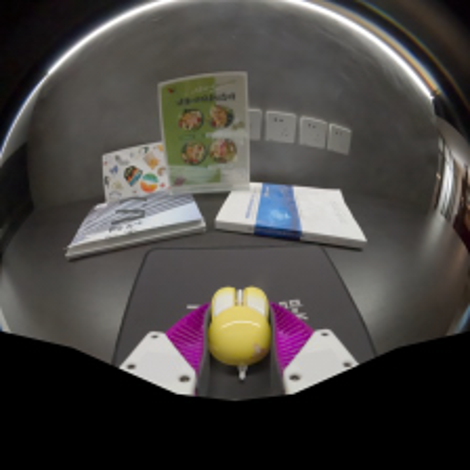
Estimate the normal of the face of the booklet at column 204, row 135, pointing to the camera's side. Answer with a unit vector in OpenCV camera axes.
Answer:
x=0.03, y=0.57, z=-0.82
